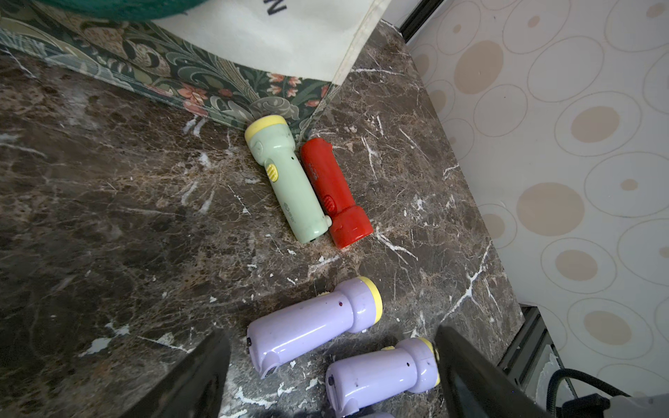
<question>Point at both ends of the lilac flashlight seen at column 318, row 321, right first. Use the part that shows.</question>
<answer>column 379, row 293 and column 248, row 352</answer>
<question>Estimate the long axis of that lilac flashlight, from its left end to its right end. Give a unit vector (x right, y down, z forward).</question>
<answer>(0.83, -0.12, 0.55)</answer>
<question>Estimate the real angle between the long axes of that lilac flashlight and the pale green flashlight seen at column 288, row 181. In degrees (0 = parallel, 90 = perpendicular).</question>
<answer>74 degrees</answer>
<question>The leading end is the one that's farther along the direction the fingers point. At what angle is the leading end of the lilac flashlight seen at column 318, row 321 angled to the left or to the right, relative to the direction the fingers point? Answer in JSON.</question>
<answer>{"direction": "right", "degrees": 57}</answer>
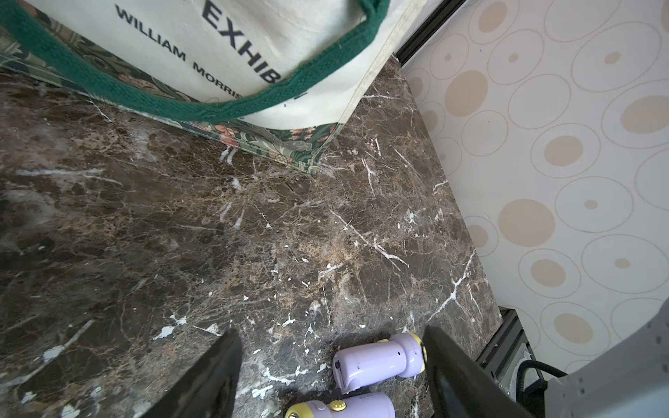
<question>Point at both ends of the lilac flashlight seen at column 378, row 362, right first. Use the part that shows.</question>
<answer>column 424, row 350 and column 333, row 374</answer>
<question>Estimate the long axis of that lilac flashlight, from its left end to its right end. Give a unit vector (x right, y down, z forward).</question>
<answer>(0.85, 0.12, 0.51)</answer>
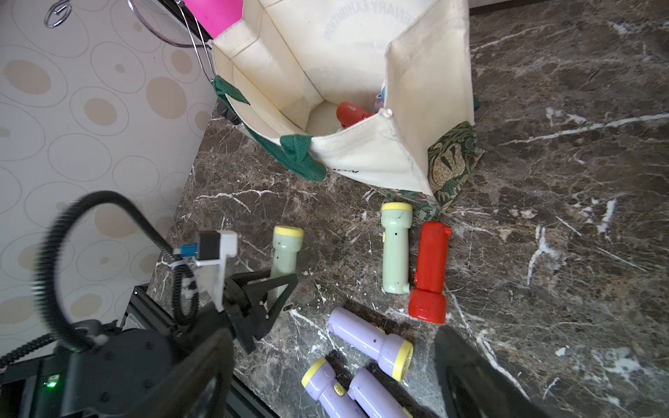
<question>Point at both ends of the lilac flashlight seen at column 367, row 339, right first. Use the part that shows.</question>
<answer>column 409, row 366 and column 330, row 314</answer>
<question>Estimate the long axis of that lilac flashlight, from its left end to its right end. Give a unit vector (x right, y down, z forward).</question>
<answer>(0.77, 0.22, -0.60)</answer>
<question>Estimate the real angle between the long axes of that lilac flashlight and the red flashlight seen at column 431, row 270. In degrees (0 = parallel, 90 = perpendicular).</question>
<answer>79 degrees</answer>
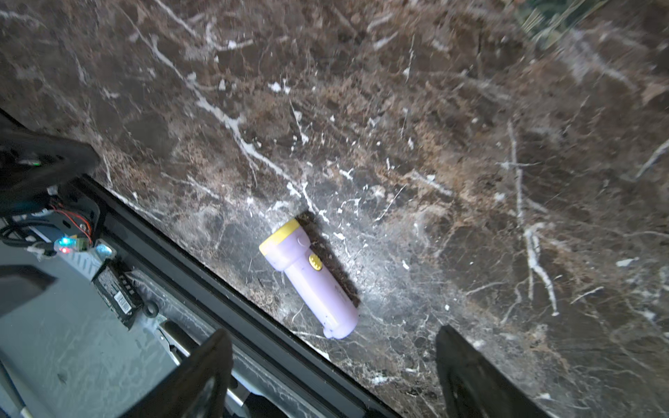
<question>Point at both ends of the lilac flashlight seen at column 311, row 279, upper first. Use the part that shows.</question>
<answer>column 276, row 230 and column 349, row 333</answer>
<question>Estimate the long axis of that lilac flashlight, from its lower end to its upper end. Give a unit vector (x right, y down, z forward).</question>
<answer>(-0.59, -0.80, -0.09)</answer>
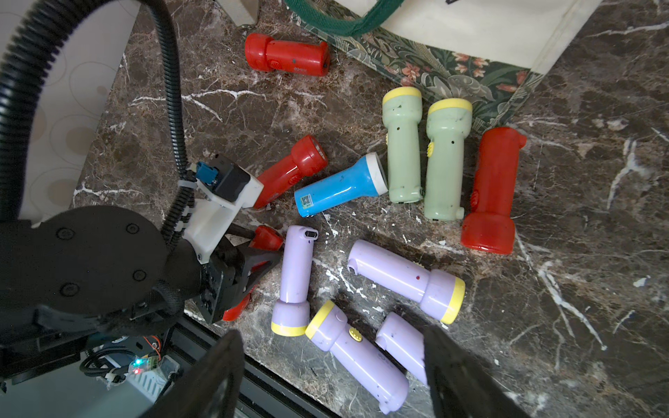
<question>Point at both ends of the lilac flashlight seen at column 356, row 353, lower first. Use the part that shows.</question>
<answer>column 403, row 403 and column 317, row 312</answer>
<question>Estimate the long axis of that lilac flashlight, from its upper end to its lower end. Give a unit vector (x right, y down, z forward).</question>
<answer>(0.75, 0.63, -0.20)</answer>
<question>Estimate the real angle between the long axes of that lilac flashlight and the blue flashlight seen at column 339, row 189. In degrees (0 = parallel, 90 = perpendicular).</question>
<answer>58 degrees</answer>
